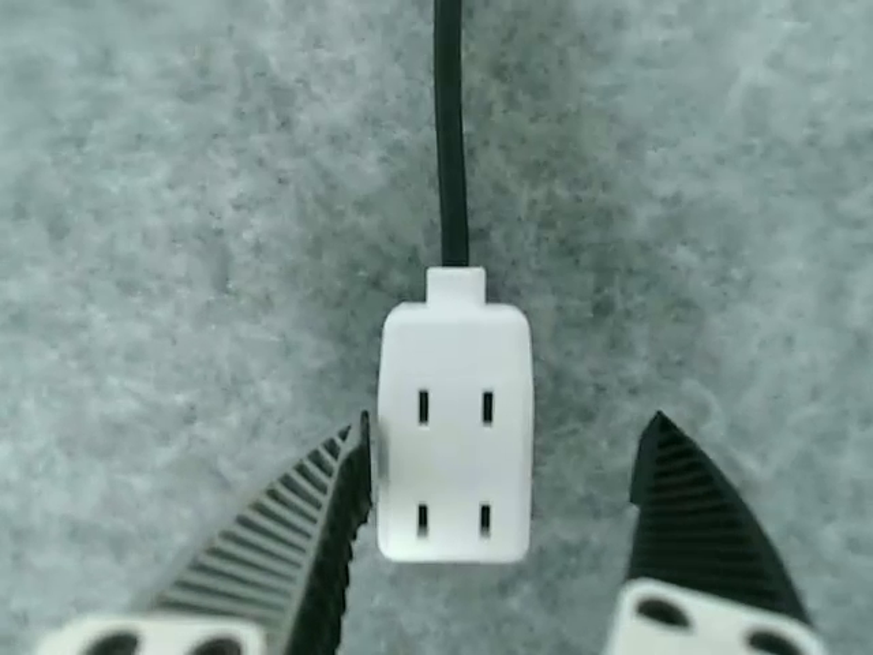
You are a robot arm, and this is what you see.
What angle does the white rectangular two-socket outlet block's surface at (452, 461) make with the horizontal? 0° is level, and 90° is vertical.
4 deg
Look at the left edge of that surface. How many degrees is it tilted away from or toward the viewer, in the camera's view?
away by 1 deg
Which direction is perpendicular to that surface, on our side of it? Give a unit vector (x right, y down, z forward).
x=-0.05, y=0.03, z=-1.00
